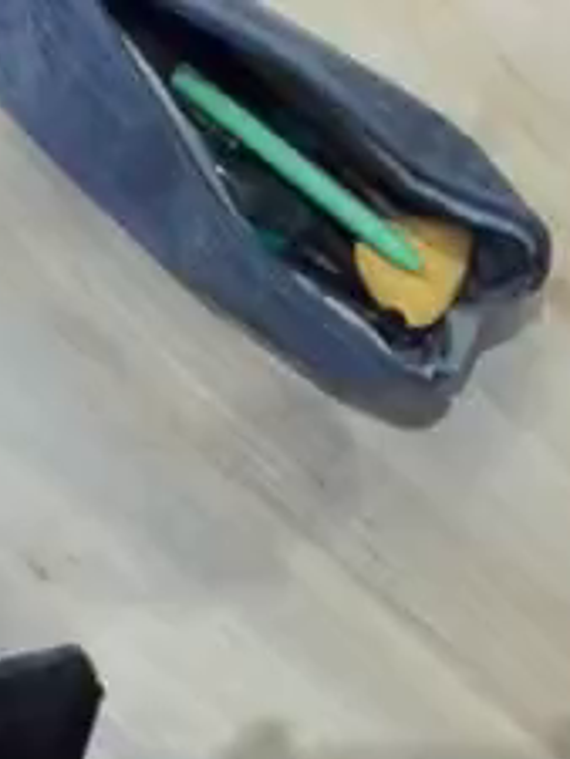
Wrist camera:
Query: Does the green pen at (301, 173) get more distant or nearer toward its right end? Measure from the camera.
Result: Nearer
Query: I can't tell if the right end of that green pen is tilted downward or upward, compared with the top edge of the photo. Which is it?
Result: Downward
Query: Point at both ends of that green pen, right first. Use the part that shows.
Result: (422, 269) and (174, 71)
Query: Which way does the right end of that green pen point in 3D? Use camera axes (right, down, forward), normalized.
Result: (0.78, 0.61, -0.11)
